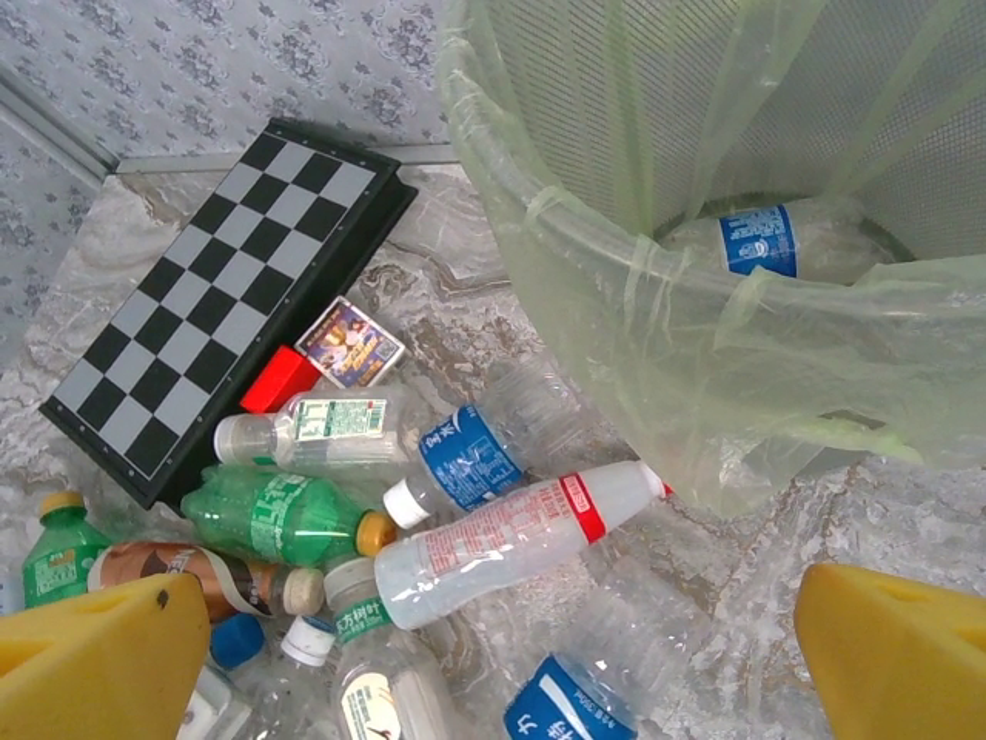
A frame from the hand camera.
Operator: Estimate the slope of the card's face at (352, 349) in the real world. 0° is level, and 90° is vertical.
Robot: 1 degree
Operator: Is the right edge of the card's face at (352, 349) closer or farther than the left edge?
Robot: closer
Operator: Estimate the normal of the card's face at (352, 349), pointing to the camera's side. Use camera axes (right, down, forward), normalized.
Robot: x=-0.27, y=-0.38, z=-0.88
